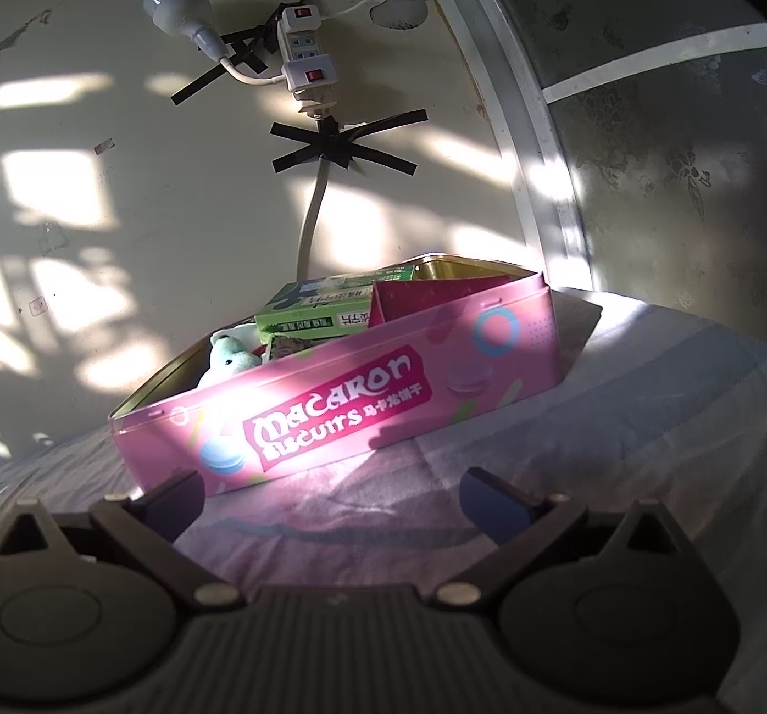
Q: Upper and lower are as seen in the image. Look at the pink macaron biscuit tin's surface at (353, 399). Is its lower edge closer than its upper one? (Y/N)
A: N
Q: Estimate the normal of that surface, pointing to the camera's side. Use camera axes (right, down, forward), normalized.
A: [0.14, 0.28, -0.95]
